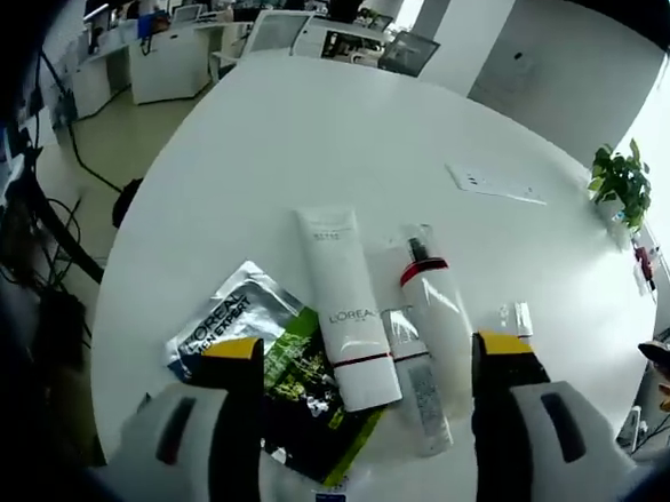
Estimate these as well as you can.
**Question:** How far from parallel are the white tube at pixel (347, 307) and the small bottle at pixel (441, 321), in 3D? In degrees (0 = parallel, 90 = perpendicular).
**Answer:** 7 degrees

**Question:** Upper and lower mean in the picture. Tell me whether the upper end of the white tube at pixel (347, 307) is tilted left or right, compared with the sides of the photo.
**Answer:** Left

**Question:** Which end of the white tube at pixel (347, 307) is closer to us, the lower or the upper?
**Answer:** Lower

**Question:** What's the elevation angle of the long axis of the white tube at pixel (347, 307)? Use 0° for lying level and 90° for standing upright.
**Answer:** 7 degrees

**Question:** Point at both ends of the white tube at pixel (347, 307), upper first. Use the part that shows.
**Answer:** (328, 205) and (371, 407)

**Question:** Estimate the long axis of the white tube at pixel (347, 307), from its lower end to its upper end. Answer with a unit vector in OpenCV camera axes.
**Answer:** (-0.14, -0.78, 0.61)

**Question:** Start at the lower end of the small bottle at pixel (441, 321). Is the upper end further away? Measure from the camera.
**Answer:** Yes

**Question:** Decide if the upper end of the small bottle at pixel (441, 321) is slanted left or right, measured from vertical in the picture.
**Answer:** Left

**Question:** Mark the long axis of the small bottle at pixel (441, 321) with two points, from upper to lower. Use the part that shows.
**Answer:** (413, 225) and (463, 416)

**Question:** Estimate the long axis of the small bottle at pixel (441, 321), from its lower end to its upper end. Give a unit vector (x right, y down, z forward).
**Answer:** (-0.07, -0.85, 0.53)

